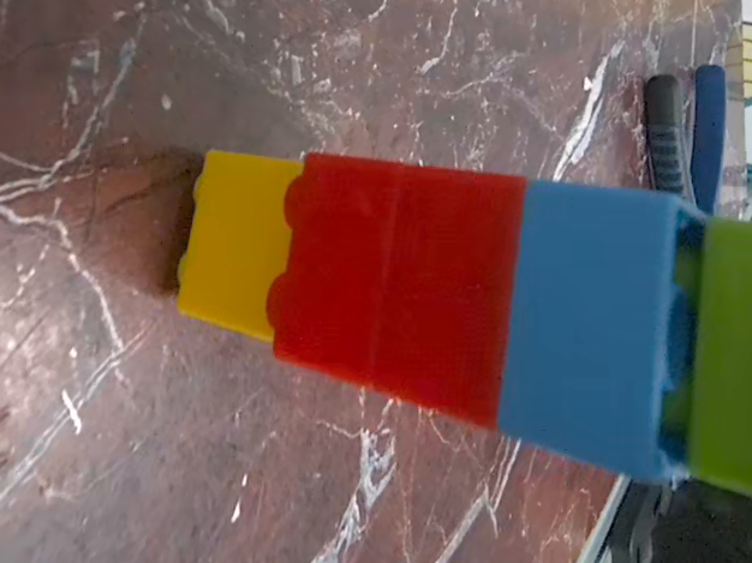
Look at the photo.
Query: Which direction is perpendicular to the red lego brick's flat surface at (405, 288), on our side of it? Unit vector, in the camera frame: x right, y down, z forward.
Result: [-0.58, -0.06, -0.82]
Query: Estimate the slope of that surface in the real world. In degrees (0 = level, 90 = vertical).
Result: 86 deg
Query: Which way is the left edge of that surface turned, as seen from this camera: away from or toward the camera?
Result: away
